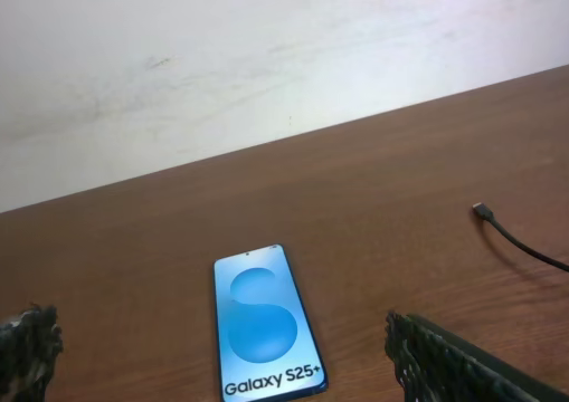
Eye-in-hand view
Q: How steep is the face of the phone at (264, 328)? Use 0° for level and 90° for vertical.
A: 0 deg.
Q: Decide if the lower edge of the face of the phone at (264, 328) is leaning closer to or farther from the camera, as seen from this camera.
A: Closer.
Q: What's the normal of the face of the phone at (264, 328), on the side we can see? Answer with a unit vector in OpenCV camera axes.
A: x=-0.17, y=-0.83, z=-0.53
